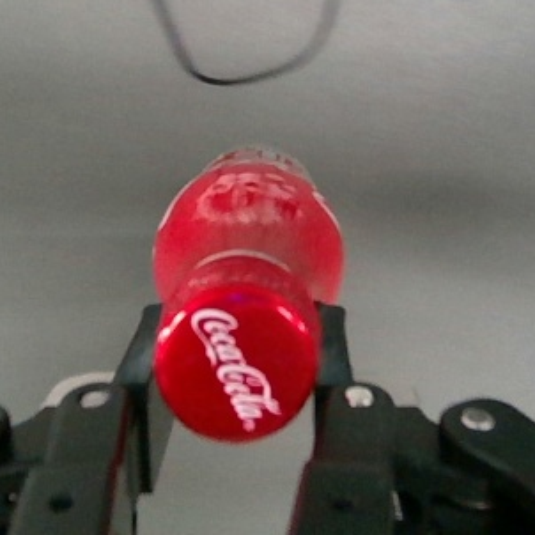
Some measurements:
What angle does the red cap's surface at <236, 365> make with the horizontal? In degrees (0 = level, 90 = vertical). 9°
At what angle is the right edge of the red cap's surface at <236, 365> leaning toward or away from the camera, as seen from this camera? toward by 6°
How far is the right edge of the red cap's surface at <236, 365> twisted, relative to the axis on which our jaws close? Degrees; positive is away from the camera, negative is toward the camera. -2
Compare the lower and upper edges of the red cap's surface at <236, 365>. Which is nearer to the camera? upper
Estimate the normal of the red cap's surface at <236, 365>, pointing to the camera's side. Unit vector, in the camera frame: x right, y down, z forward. (-0.06, 0.27, -0.96)
